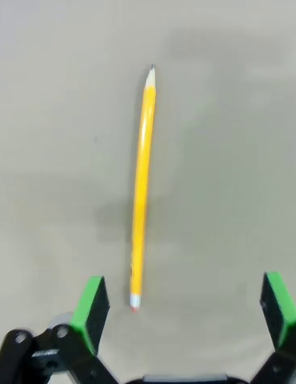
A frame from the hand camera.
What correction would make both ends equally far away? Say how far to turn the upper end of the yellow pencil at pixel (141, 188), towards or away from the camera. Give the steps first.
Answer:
Ends: upper (152, 65); lower (135, 310)
Axis, lower to upper (right, down, forward): x=0.07, y=-0.94, z=-0.33
Result: turn it 23° away from the camera
